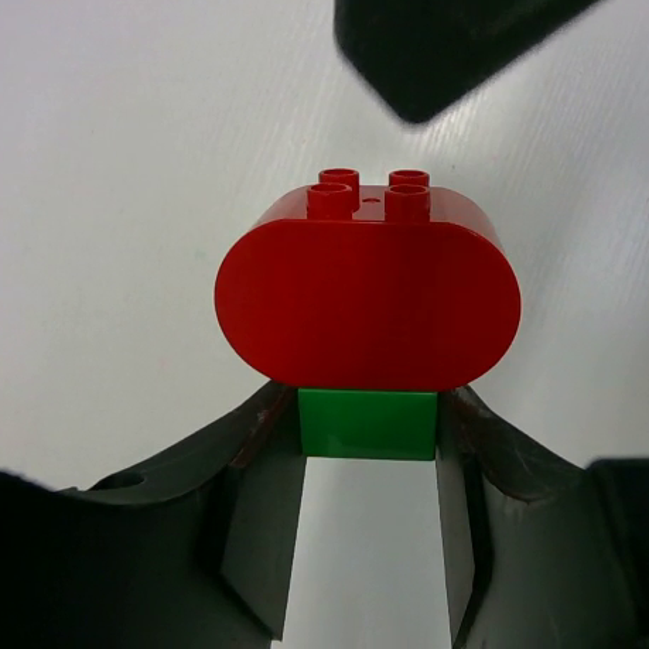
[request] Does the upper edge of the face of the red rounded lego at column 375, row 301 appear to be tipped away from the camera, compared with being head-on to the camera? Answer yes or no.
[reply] no
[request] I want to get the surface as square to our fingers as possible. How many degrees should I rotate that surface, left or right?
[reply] turn it 3° right
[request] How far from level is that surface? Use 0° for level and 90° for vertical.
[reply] 24°
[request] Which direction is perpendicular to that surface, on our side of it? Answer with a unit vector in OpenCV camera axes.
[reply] x=-0.16, y=0.45, z=-0.88
